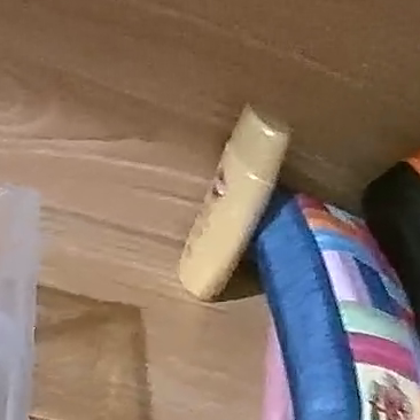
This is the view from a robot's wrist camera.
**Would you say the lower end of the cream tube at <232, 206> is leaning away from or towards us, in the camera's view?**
Away.

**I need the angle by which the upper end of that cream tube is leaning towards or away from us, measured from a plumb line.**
2° towards.

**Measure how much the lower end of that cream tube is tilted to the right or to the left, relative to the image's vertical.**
24° left.

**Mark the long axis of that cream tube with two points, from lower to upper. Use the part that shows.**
<191, 293> and <268, 116>

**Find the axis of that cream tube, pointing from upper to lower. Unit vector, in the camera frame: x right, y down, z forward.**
x=-0.38, y=0.81, z=0.45

